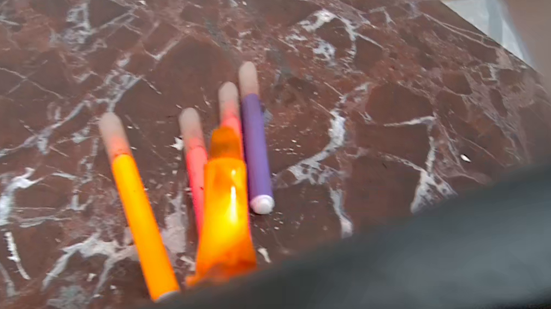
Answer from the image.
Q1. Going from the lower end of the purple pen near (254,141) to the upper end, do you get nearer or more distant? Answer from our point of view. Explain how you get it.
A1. Ends: upper (246,62); lower (262,214)
Axis, lower to upper (right, down, forward): (-0.12, -0.75, 0.65)
Result: more distant

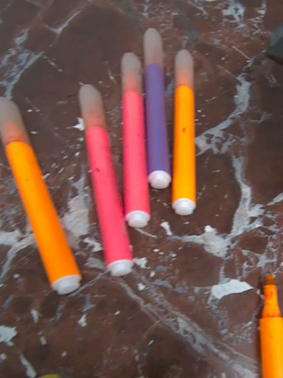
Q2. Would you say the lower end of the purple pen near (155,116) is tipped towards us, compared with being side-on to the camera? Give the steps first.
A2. Ends: lower (158,188); upper (152,28)
Axis, upper to lower (right, down, forward): (0.00, 0.86, -0.52)
Result: yes

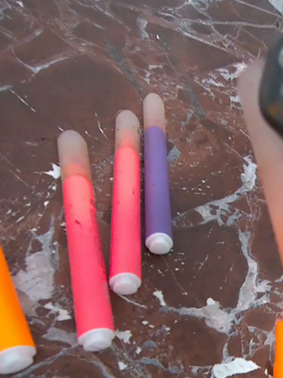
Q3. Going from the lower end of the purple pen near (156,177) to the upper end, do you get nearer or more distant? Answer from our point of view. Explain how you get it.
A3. Ends: upper (153,93); lower (159,254)
Axis, lower to upper (right, down, forward): (0.03, -0.72, 0.70)
Result: more distant

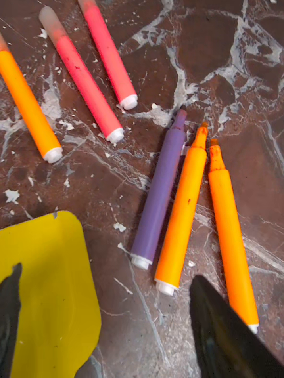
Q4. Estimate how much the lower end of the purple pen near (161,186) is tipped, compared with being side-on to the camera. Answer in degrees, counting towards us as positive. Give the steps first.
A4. Ends: lower (139,267); upper (183,109)
Axis, upper to lower (right, down, forward): (-0.31, 0.92, -0.26)
Result: 18

